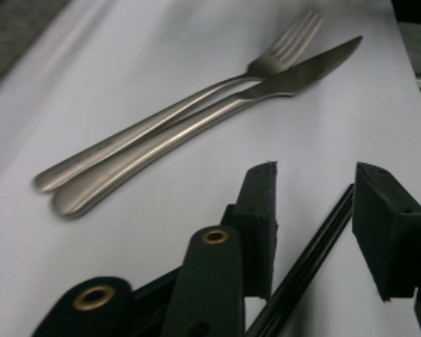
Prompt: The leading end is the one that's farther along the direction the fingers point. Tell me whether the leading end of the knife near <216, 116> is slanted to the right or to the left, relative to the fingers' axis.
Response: To the right.

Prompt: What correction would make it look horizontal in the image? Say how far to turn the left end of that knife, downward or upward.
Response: Turn it 27° upward.

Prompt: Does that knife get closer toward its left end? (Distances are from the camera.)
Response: Yes.

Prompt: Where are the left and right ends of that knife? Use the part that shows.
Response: <48, 201> and <363, 42>

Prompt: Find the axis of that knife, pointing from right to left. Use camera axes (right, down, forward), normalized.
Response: [-0.83, 0.50, -0.23]

